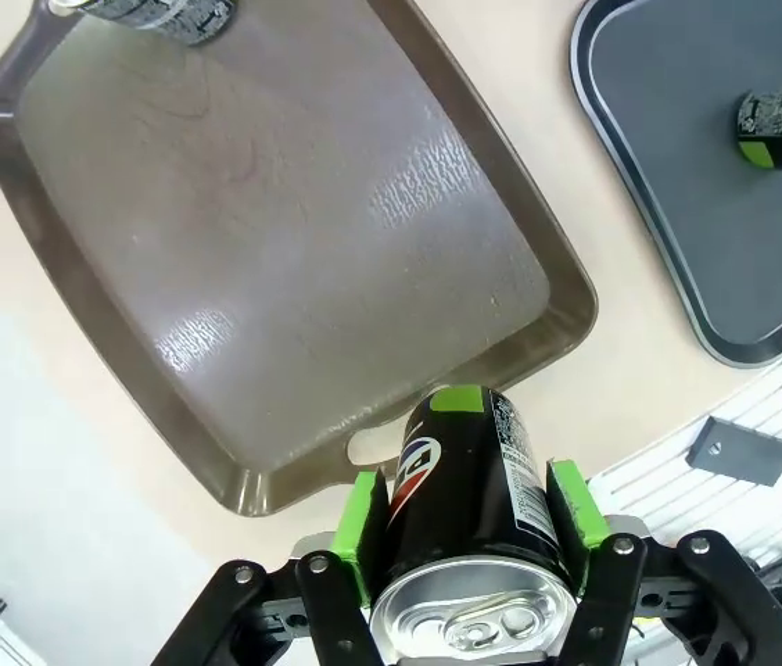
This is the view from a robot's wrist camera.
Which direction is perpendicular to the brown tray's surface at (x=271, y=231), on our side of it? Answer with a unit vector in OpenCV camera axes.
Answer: [-0.10, 0.34, -0.94]
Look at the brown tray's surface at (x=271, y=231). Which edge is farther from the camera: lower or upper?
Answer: the lower edge
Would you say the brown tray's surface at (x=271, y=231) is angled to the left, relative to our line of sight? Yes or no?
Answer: yes
